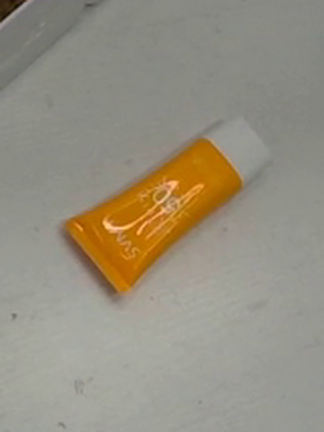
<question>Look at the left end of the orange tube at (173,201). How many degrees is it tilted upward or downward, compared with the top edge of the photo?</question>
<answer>37° downward</answer>
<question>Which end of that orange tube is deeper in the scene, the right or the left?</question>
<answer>the right end</answer>
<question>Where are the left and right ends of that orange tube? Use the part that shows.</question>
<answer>(87,264) and (259,137)</answer>
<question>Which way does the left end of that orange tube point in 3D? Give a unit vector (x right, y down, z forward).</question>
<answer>(-0.74, 0.55, -0.38)</answer>
